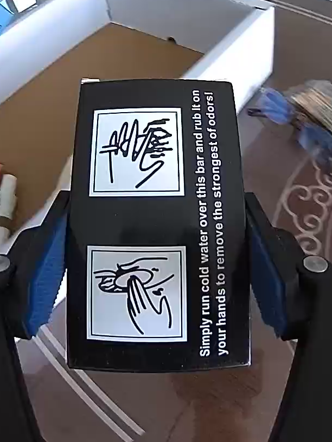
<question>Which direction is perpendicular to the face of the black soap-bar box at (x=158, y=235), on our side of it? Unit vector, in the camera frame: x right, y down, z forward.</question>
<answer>(0.01, -0.11, -0.99)</answer>
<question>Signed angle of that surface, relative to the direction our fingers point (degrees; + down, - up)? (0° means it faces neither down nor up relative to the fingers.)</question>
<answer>-40</answer>
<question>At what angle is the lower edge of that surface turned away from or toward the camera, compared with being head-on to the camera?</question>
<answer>Toward by 4 deg.</answer>
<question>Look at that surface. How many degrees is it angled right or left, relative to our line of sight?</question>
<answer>Left by 1 deg.</answer>
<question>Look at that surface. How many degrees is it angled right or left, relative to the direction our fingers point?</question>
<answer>Left by 3 deg.</answer>
